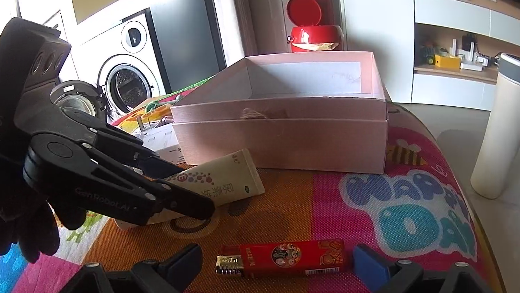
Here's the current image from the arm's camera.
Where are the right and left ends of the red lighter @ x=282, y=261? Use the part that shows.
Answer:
x=348, y=254 and x=215, y=265
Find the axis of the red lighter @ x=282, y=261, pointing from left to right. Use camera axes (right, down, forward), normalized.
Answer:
x=0.98, y=-0.14, z=-0.15
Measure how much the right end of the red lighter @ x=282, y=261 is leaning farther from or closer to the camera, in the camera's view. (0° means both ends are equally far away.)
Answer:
7 degrees closer to the camera
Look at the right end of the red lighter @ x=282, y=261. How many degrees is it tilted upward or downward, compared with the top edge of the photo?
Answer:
5 degrees upward
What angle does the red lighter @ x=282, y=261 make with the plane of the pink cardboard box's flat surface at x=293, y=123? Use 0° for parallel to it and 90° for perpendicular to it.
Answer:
15 degrees
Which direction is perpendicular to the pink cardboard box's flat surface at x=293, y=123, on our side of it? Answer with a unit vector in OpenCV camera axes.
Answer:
x=-0.32, y=0.50, z=-0.81
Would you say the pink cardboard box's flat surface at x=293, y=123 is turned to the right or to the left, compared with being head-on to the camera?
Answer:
To the left
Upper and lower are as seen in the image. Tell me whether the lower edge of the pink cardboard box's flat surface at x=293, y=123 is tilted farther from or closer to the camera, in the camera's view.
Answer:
Farther from the camera
